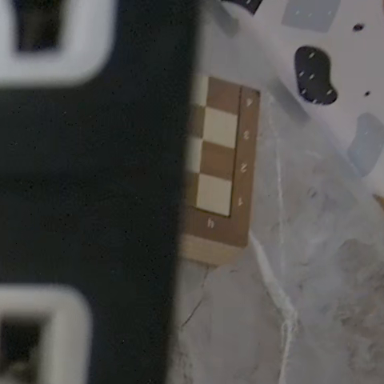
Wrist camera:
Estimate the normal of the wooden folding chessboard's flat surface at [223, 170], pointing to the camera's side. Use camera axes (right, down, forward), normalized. x=0.56, y=-0.47, z=-0.68
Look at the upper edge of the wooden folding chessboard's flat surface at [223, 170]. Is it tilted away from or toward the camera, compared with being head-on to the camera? Away.
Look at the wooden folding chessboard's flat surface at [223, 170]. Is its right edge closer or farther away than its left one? Farther away.
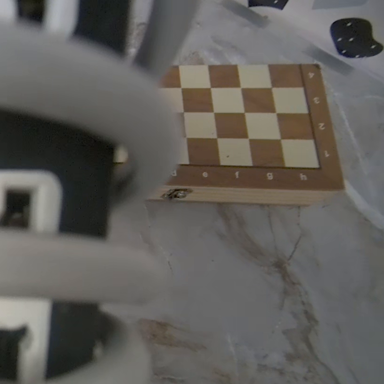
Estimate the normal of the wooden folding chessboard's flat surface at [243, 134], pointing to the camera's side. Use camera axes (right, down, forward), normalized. x=0.51, y=-0.43, z=-0.75
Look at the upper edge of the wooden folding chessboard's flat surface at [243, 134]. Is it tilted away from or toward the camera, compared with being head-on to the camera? Away.
